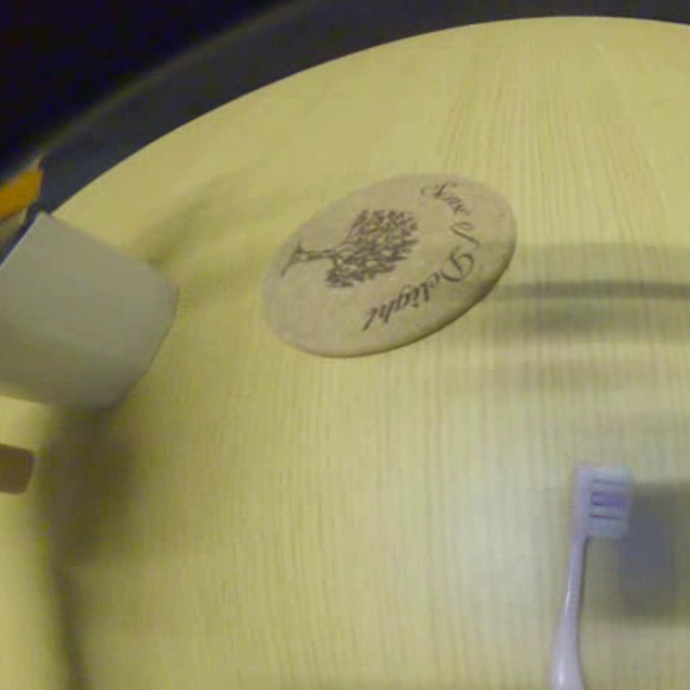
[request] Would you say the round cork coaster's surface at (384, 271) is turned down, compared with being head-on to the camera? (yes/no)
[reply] No
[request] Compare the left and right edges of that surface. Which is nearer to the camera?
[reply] Right
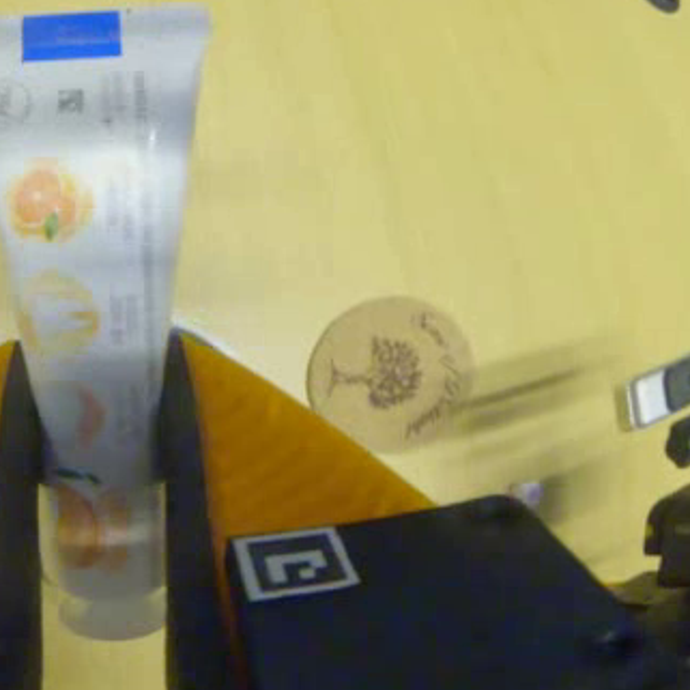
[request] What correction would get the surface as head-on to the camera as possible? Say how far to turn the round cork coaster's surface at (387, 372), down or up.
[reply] Turn it 6 degrees down
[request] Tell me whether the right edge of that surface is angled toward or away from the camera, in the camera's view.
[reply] Away
